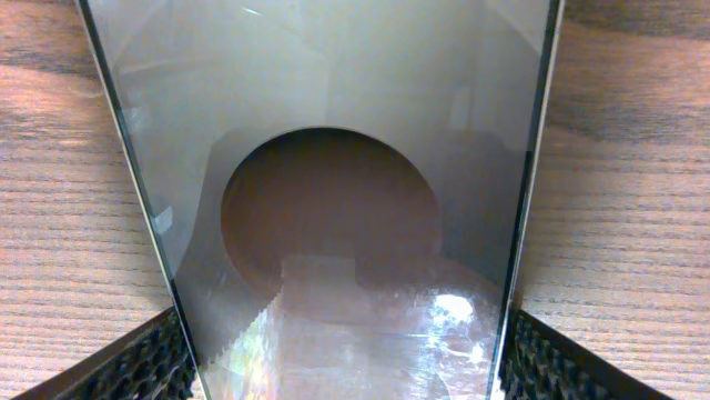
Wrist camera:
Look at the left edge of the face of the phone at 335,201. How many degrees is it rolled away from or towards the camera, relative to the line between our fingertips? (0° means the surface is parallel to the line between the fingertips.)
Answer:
away by 1 degree
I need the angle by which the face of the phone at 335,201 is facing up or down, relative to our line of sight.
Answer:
down by 24 degrees
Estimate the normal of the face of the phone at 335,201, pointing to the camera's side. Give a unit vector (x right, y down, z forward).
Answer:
x=-0.03, y=0.39, z=-0.92
